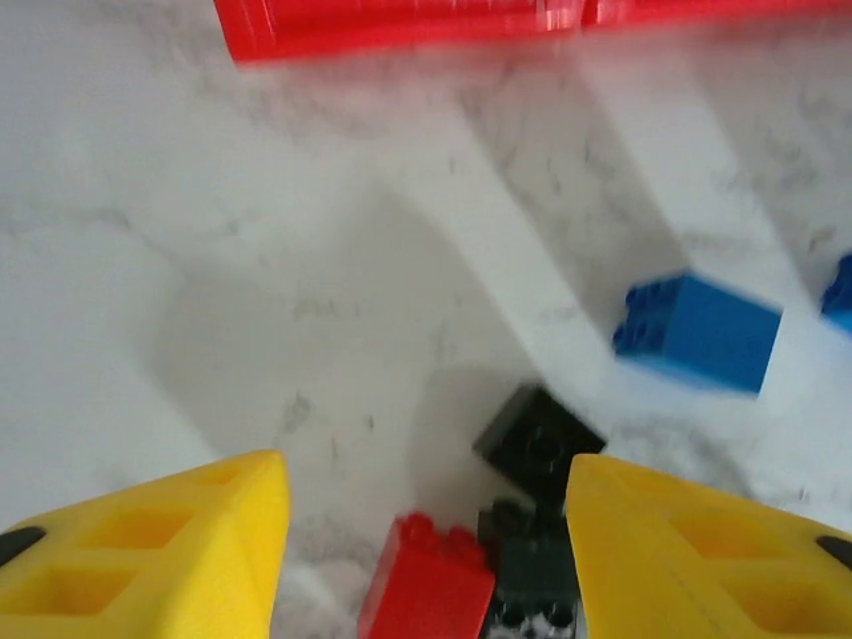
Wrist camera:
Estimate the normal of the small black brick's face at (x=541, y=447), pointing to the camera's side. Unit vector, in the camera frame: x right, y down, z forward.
(0.08, -0.11, -0.99)
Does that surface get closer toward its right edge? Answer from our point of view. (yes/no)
No
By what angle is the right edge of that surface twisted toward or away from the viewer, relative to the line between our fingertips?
6 deg away
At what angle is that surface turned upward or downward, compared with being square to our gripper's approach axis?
36 deg up
